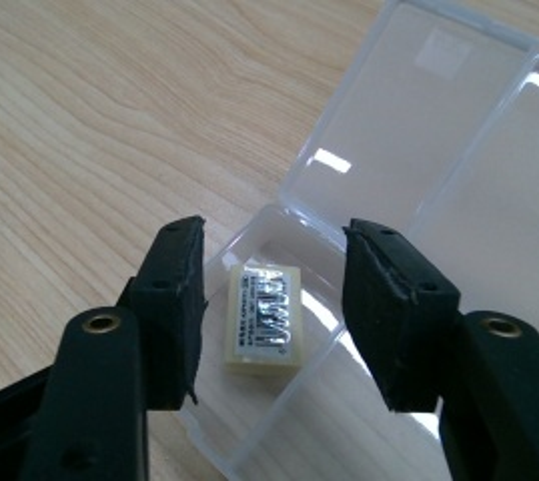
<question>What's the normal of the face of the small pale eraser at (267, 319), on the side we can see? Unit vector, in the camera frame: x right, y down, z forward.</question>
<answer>[0.07, -0.55, -0.83]</answer>
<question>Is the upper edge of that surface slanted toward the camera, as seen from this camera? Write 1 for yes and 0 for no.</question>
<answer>0</answer>
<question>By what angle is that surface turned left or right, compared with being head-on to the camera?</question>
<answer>5 degrees right</answer>
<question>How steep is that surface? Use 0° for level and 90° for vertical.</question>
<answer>2 degrees</answer>
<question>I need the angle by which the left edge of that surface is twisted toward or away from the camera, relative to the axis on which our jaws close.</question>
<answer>1 degree toward the camera</answer>
